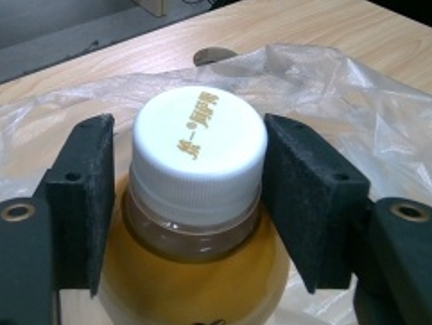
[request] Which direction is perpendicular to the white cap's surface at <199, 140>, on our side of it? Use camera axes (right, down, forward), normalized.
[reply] [0.22, -0.58, -0.78]
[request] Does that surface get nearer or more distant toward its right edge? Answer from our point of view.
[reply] more distant
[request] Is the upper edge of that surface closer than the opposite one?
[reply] no
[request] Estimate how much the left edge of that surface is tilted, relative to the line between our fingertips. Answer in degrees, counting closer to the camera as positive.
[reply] 5
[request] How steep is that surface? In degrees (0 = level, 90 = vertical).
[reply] 7°
